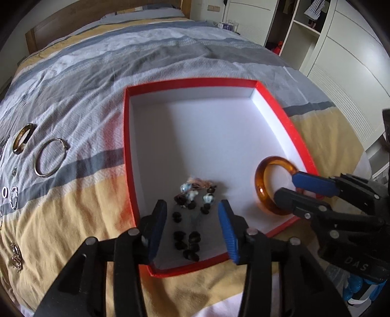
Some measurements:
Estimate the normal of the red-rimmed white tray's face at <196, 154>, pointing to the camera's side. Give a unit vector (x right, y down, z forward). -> (0.13, -0.49, -0.86)
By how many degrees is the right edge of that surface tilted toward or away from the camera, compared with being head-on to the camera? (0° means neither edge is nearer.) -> 10° away.
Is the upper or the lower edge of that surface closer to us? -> Lower.
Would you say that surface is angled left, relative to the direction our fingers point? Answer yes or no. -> No.
